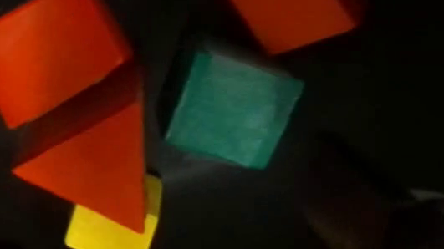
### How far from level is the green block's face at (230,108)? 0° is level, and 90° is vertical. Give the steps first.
Normal (right, down, forward): (0.15, 0.41, -0.90)
Up: (0.14, 0.40, -0.90)
Result: 0 degrees

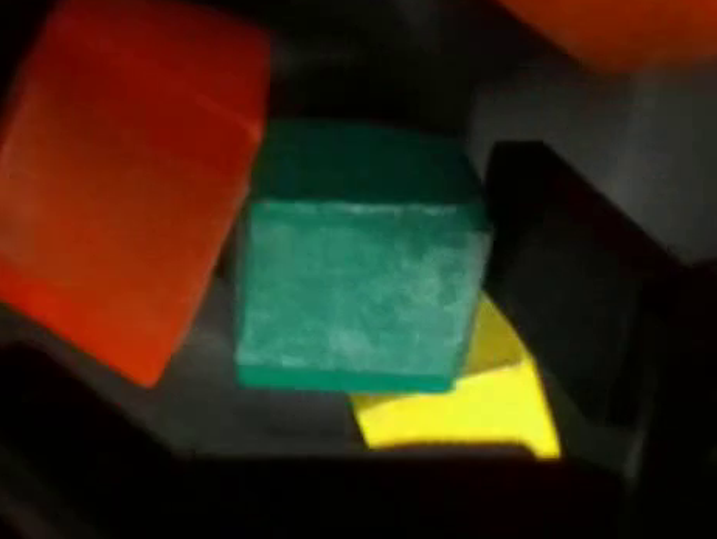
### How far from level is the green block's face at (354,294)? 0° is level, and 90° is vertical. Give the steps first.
Normal (right, down, forward): (0.23, 0.45, -0.86)
Up: (0.29, 0.59, -0.75)
Result: 11 degrees

